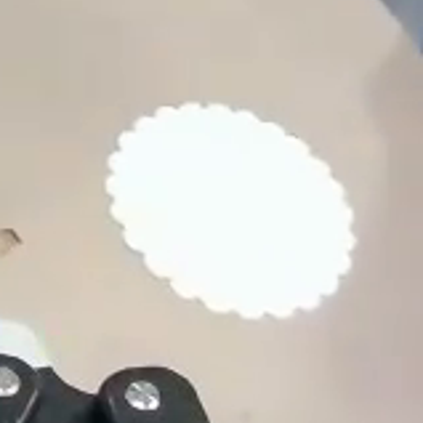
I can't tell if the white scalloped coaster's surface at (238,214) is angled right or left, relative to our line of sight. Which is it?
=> right
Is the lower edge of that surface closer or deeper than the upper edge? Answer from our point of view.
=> closer
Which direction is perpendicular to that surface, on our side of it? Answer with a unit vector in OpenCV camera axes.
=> x=0.34, y=-0.67, z=-0.66
